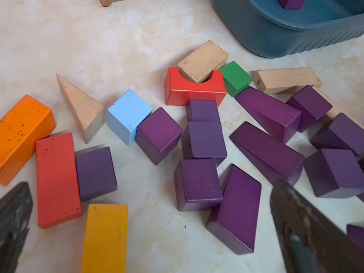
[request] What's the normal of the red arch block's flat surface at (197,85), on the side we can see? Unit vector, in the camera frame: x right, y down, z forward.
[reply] (0.22, -0.38, -0.90)
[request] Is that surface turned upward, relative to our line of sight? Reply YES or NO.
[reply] YES
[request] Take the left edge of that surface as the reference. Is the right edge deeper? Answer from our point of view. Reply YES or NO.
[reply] YES
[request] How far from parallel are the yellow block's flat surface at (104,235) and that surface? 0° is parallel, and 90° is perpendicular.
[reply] 1 deg
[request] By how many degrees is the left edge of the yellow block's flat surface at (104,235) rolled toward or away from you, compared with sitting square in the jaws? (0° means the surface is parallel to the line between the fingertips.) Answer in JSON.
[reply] {"direction": "toward", "degrees": 7}
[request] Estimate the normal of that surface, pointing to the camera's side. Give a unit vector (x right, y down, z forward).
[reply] (0.22, -0.40, -0.89)
